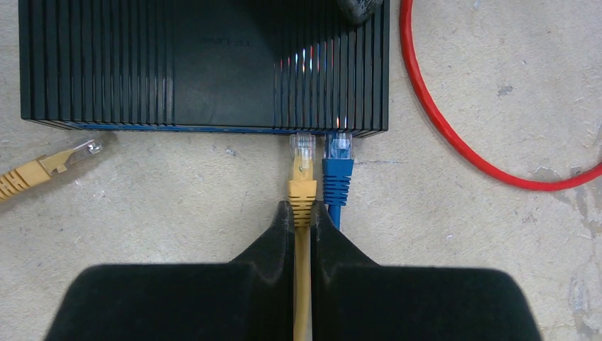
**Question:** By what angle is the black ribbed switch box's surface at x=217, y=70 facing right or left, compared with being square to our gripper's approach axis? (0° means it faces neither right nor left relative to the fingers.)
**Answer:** right by 15 degrees

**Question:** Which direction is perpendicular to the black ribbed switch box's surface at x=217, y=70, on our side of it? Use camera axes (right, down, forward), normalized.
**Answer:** (0.17, 0.03, -0.99)

